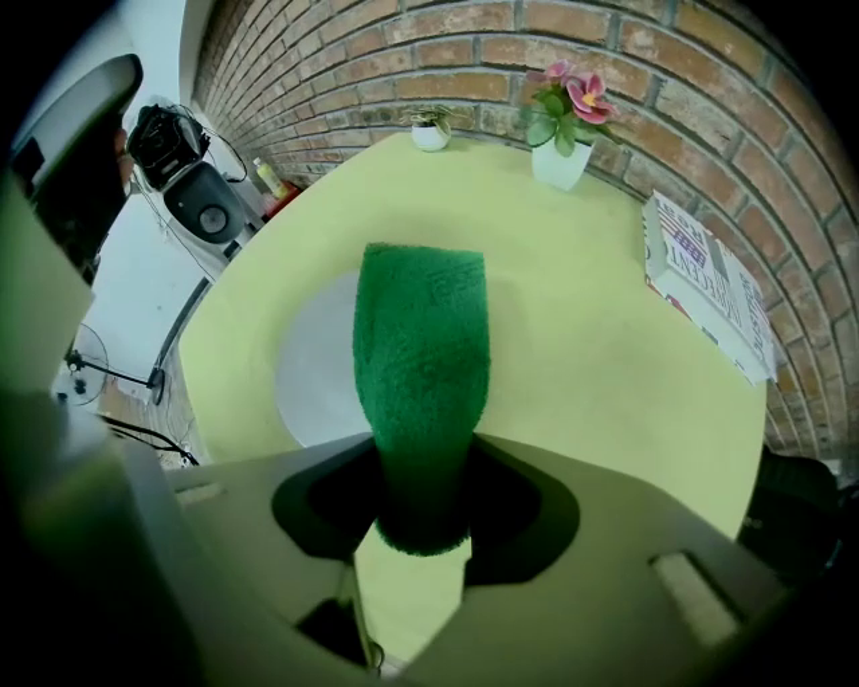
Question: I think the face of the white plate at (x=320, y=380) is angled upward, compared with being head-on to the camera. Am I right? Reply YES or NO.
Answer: YES

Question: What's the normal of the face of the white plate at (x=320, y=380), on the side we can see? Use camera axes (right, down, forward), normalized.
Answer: [-0.06, -0.31, -0.95]

